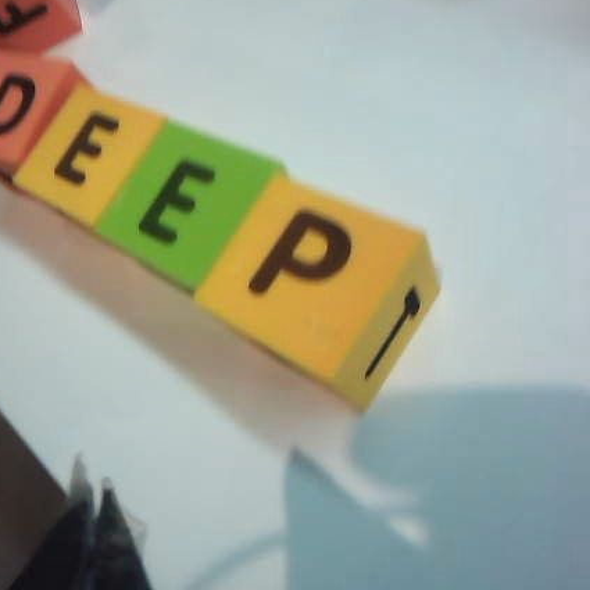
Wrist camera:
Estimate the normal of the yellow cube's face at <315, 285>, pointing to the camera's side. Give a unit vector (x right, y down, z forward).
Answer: x=-0.25, y=-0.34, z=-0.90
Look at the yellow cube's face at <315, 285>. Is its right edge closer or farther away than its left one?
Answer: Closer.
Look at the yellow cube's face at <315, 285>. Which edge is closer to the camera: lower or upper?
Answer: The lower edge.
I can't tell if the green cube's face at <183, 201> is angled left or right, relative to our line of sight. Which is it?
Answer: Left.
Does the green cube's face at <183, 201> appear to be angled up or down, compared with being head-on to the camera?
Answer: Up.
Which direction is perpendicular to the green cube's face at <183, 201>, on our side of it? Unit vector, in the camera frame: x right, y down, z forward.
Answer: x=-0.25, y=-0.33, z=-0.91
